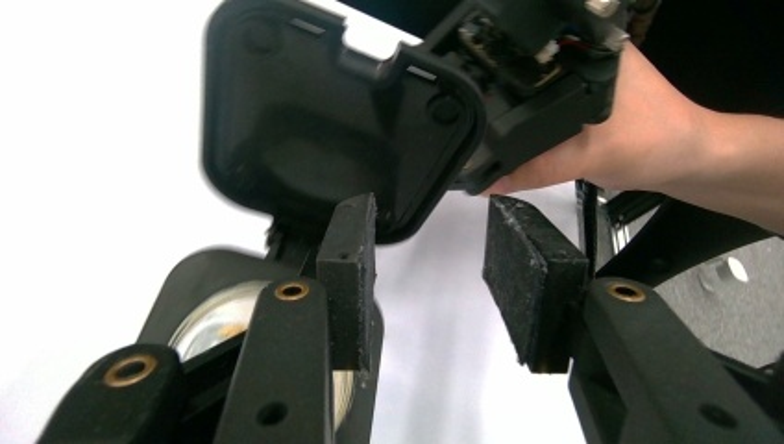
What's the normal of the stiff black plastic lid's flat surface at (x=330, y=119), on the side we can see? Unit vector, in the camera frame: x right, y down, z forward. x=-0.11, y=0.70, z=-0.70
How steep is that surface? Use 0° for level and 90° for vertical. 79°
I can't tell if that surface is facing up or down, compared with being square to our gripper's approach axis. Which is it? Down
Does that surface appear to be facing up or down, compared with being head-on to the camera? Down
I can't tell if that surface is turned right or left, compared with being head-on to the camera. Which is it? Left
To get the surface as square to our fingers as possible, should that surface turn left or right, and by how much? Turn it 7° right
